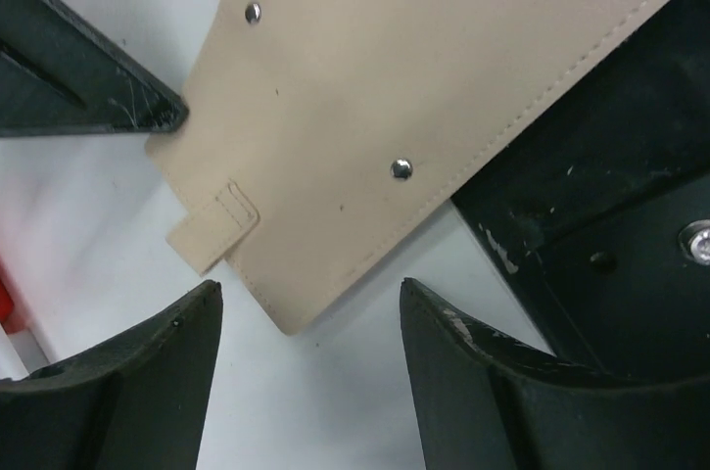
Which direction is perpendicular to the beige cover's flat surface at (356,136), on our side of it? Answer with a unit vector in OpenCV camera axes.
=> (-0.45, 0.24, -0.86)
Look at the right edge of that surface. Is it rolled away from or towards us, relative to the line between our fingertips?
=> Towards us
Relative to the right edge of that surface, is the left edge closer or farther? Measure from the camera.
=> Farther
